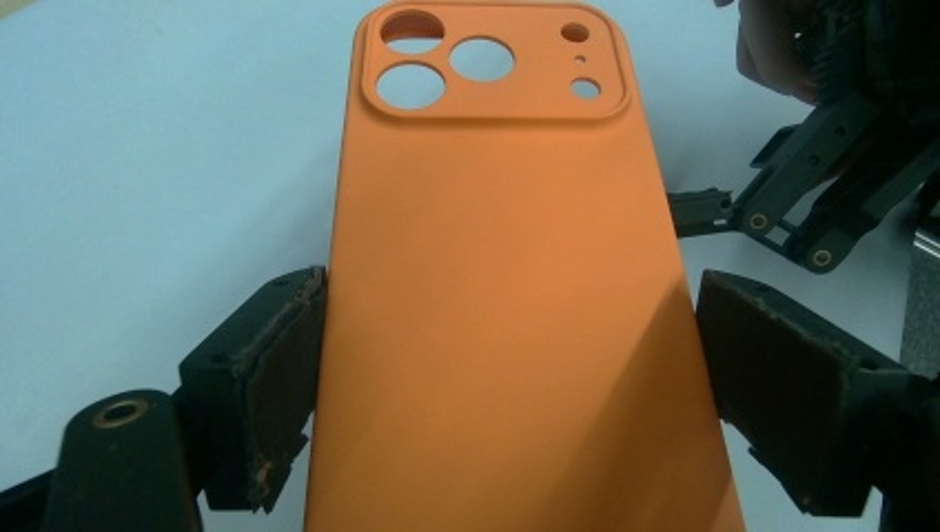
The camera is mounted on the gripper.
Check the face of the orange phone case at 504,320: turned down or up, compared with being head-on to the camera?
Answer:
Up.
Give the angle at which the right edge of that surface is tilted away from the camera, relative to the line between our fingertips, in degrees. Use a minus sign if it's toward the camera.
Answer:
4
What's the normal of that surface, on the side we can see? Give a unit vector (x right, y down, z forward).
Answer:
[0.07, -0.37, -0.93]
